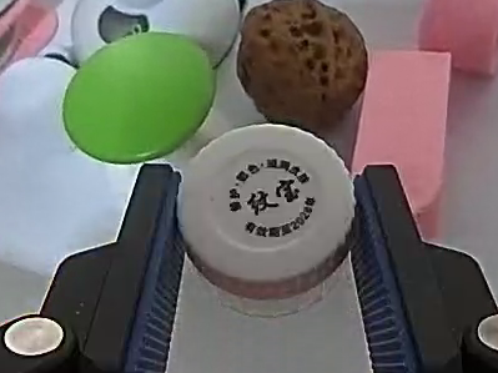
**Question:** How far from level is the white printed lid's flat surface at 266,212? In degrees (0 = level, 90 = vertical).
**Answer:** 7 degrees

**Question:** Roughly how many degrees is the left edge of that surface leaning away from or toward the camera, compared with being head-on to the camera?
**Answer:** 7 degrees away from the camera

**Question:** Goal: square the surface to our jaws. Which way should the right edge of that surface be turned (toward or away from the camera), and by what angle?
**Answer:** turn it 7 degrees away from the camera

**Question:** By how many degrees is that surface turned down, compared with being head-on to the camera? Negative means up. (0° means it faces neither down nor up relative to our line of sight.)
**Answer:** -22

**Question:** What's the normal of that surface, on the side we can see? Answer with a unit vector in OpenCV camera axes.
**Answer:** (-0.13, -0.40, -0.91)

